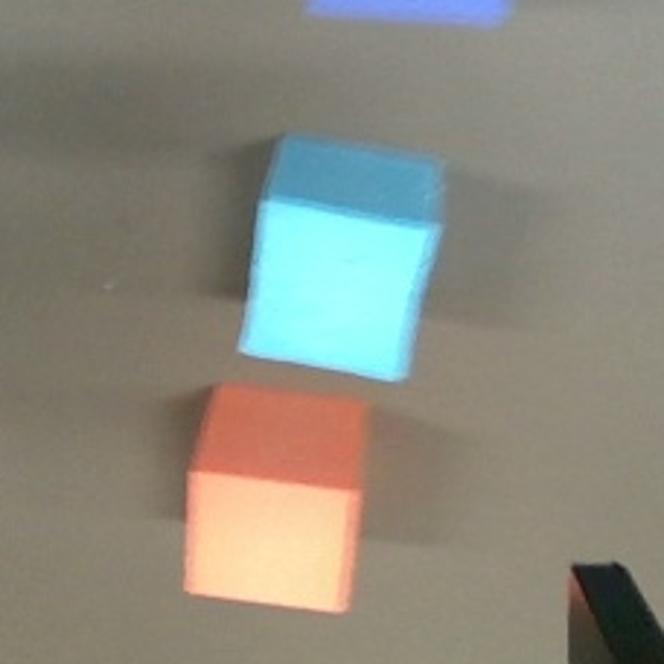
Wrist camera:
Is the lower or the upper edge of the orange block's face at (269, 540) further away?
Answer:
The lower edge.
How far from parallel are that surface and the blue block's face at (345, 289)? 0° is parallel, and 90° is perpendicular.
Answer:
1 degree.
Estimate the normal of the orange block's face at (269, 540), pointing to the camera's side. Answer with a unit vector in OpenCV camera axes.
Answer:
(-0.09, 0.48, -0.87)
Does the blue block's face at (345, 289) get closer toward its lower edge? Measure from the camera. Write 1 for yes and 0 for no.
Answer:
0
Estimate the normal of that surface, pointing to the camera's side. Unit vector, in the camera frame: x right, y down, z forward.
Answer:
(-0.10, 0.50, -0.86)
